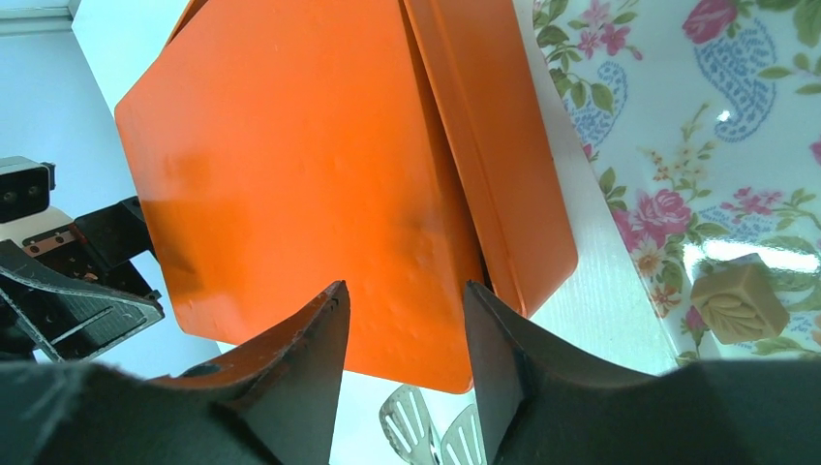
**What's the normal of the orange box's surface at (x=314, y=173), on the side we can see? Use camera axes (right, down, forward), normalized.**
(-0.64, 0.27, -0.72)

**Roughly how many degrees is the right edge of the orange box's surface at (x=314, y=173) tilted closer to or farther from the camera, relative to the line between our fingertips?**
39° closer to the camera.

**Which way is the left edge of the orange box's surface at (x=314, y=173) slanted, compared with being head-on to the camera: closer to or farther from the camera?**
Farther from the camera.

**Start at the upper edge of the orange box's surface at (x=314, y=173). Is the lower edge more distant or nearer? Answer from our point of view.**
More distant.

